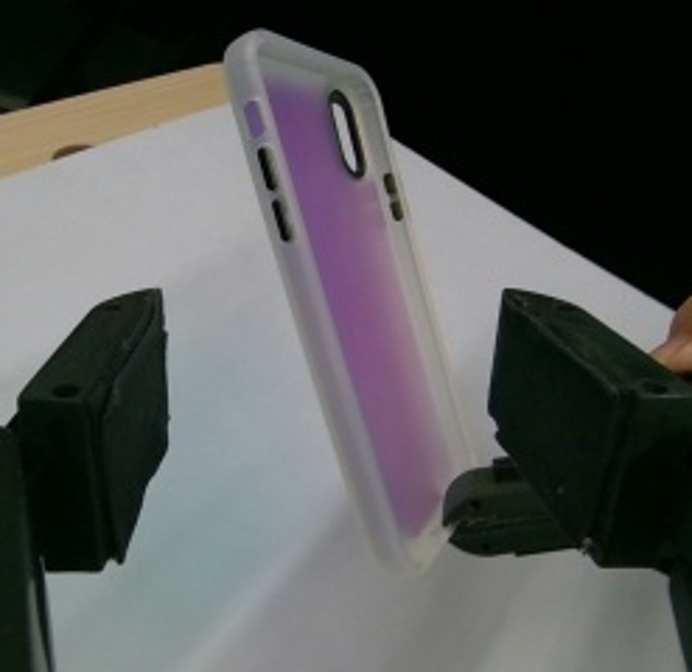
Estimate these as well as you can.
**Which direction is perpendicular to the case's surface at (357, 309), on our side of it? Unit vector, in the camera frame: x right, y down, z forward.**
(0.88, -0.26, -0.39)

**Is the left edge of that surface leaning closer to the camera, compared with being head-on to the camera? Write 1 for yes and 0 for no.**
1

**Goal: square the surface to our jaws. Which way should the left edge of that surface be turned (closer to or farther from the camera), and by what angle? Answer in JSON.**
{"turn": "farther", "degrees": 57}

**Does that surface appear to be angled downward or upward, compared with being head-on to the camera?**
up

